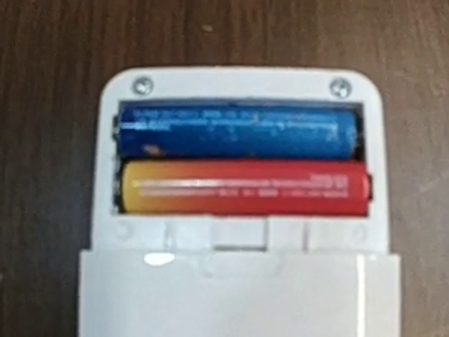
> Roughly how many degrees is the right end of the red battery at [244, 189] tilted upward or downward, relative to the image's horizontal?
0 degrees
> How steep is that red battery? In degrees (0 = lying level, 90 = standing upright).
0 degrees
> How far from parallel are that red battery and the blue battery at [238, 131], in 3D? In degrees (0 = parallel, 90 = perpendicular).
1 degree
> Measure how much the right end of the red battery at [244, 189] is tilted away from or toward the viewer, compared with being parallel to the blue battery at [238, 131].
0 degrees
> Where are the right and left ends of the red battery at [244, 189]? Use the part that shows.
[369, 190] and [120, 190]
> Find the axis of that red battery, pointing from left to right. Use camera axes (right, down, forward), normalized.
x=1.00, y=0.00, z=-0.02
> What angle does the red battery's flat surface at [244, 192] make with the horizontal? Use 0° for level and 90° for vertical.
6 degrees
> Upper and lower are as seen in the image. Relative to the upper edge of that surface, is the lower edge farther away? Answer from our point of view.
No
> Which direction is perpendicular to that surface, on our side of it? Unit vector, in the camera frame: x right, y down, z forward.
x=-0.02, y=-0.35, z=-0.93
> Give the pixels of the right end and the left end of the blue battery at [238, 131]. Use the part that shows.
[358, 135] and [117, 132]
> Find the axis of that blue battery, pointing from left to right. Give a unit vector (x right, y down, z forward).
x=1.00, y=0.01, z=-0.02
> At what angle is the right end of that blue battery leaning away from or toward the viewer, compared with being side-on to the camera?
0 degrees
